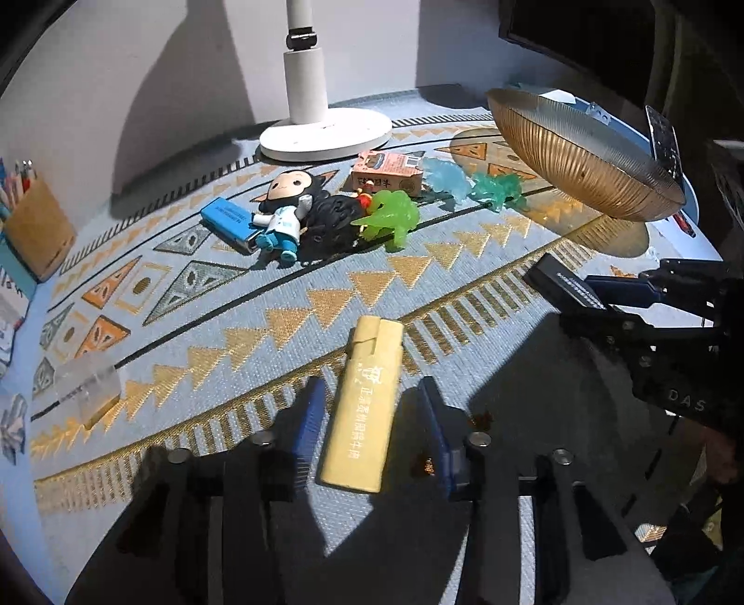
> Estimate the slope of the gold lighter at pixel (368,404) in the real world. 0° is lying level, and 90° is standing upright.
2 degrees
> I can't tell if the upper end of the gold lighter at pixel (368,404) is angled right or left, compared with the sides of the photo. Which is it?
Right
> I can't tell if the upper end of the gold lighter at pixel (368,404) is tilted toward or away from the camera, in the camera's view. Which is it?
Away from the camera
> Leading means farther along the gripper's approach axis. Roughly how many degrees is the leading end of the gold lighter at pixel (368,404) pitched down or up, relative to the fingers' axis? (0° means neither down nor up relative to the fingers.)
Up by 43 degrees
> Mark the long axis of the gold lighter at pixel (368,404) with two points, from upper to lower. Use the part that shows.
(382,317) and (352,489)
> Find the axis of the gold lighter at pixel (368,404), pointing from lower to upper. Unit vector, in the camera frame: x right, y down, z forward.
x=0.15, y=-0.82, z=0.55
